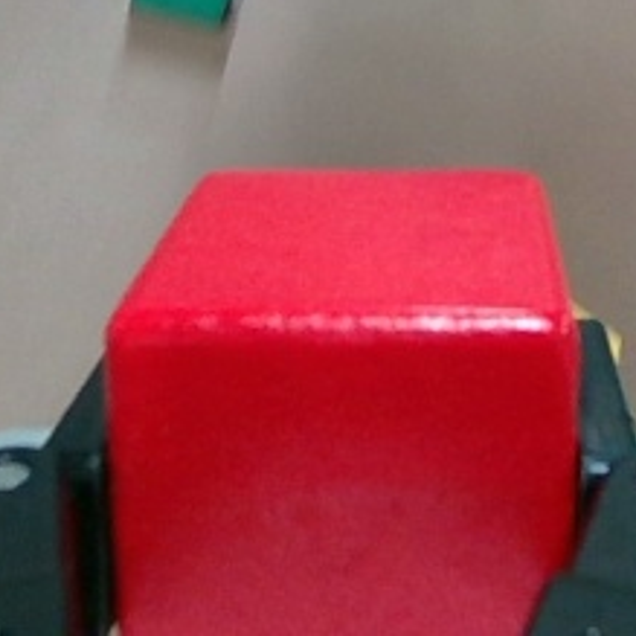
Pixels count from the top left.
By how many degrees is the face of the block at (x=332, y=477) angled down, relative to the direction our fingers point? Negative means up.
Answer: 5
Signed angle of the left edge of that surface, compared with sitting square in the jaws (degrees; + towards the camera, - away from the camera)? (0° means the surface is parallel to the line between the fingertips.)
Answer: -1
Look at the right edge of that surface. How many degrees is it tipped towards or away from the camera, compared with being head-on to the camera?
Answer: towards the camera by 7 degrees
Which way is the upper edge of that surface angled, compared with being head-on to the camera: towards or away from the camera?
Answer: towards the camera
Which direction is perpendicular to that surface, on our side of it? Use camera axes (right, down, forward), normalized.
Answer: (-0.12, 0.46, -0.88)
